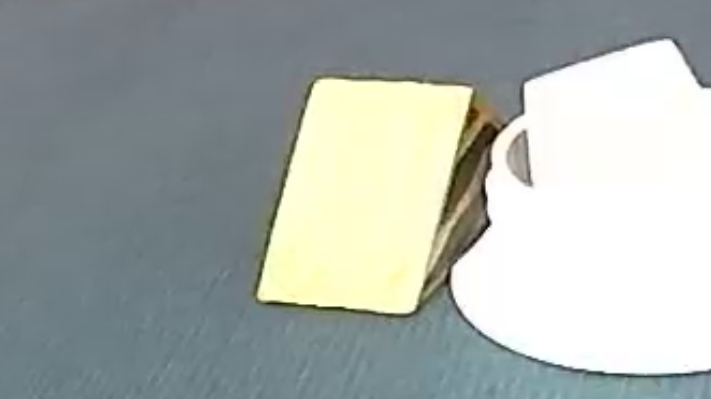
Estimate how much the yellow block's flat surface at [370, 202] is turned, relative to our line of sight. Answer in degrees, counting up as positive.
18
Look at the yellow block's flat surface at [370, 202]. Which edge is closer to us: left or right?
The right edge.
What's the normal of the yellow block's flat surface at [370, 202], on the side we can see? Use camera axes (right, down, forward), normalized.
[-0.37, -0.28, -0.89]
